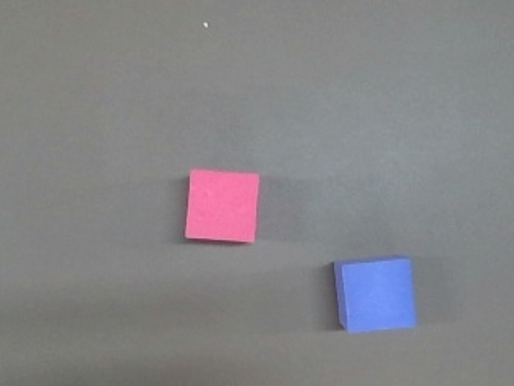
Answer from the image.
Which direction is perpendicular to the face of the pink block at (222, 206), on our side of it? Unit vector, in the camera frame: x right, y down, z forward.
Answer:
[0.01, -0.06, -1.00]
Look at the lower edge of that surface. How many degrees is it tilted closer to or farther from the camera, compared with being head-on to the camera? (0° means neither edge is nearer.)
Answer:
2° closer
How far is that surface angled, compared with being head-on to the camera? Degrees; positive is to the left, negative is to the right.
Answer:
3
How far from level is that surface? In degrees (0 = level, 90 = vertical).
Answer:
1°
